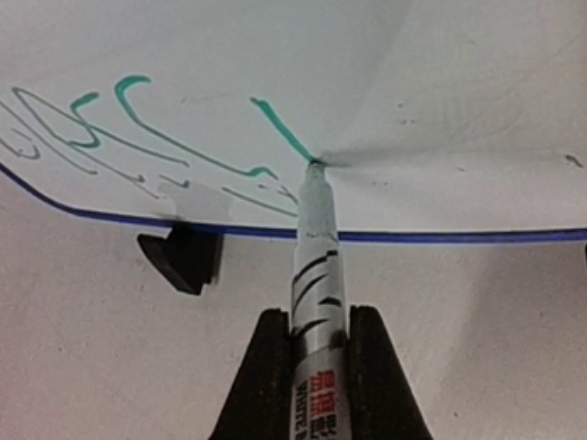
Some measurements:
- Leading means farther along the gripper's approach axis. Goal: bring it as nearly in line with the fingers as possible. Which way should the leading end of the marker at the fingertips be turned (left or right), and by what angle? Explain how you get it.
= Ends: upper (315, 161); lower (319, 439)
Axis, lower to upper (right, down, forward): x=0.03, y=-0.54, z=0.84
Fingers: x=0.04, y=-0.70, z=0.71
Result: turn it right by 1 degree
